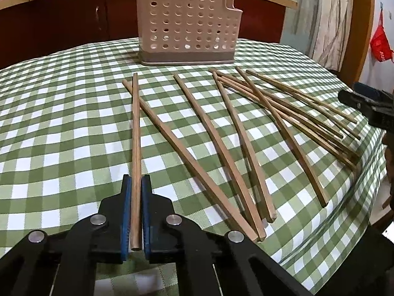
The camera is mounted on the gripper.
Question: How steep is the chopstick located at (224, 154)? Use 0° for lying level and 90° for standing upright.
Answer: 1°

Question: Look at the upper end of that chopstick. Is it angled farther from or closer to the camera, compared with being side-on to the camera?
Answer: Farther from the camera

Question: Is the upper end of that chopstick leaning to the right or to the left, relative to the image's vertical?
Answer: To the left

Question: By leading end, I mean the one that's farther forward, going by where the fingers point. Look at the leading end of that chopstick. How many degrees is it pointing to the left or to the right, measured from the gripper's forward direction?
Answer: 6° to the left

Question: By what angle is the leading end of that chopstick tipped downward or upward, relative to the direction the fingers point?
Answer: 25° upward

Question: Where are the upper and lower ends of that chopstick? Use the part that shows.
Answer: (175, 73) and (263, 240)

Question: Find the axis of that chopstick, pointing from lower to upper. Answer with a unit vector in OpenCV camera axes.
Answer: [-0.32, -0.70, 0.64]

